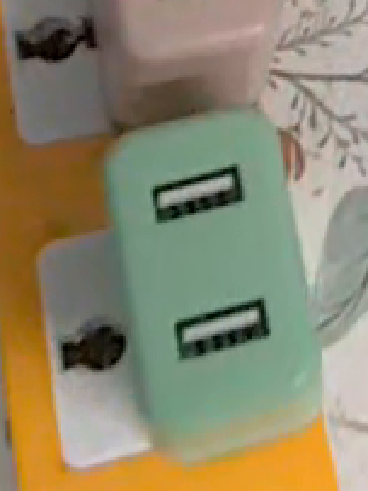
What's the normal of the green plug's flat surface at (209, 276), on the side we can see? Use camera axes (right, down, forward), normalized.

[-0.03, -0.17, -0.98]

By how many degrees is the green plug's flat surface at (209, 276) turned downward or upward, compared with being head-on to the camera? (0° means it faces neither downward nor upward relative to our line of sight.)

9 deg up

